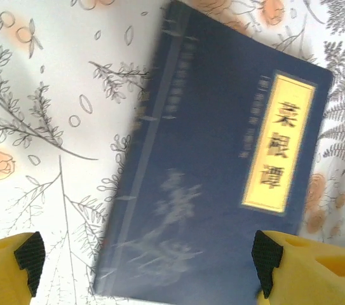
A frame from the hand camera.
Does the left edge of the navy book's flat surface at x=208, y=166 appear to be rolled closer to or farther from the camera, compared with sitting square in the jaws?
Closer to the camera
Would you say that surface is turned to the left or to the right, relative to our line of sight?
To the right
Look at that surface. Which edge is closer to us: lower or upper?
The upper edge
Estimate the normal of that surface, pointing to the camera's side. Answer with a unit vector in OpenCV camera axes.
(0.32, 0.13, -0.94)
